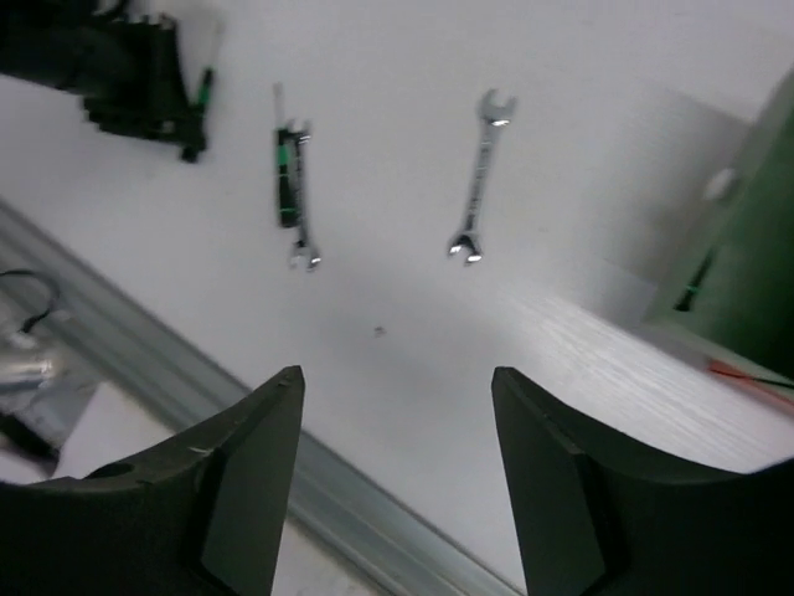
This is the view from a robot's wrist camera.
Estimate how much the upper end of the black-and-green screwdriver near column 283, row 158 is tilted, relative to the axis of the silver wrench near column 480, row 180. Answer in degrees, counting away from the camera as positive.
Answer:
11
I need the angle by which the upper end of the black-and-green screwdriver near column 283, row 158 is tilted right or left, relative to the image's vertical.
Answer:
Left by 3°.
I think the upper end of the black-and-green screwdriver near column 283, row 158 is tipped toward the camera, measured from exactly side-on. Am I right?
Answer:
No.
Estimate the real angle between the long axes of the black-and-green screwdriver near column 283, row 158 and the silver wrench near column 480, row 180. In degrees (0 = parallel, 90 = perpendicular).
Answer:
19°.
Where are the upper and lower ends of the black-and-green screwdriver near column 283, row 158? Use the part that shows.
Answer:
column 280, row 83 and column 286, row 227
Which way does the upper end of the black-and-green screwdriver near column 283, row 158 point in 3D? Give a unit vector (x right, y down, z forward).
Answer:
[-0.08, -0.99, 0.14]
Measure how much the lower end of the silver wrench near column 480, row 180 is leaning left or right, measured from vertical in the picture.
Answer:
Left by 13°.
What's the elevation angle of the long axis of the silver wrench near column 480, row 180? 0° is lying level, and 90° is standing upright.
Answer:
0°.
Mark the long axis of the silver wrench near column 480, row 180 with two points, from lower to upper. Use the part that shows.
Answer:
column 460, row 263 and column 501, row 91
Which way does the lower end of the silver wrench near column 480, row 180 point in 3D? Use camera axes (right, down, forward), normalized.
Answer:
[-0.23, 0.97, -0.02]
